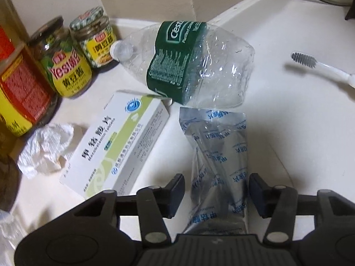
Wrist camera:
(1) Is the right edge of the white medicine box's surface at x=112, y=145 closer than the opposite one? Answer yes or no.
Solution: Yes.
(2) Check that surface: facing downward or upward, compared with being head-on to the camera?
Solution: Upward.
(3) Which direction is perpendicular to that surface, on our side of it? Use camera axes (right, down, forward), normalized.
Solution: (-0.25, -0.54, -0.80)
